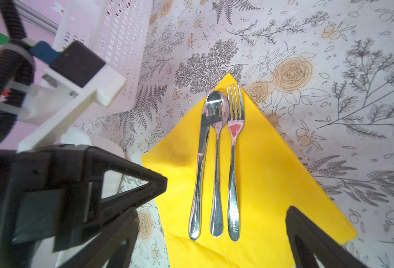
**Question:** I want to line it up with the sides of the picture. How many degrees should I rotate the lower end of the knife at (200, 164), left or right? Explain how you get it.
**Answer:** Ends: lower (192, 240); upper (206, 101)
Result: turn it right by 6°

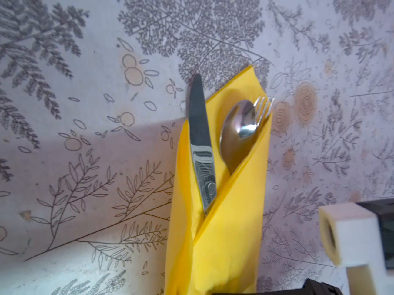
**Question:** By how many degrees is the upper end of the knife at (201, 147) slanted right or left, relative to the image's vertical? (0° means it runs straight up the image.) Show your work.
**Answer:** Ends: upper (191, 75); lower (210, 213)
Result: left by 8°

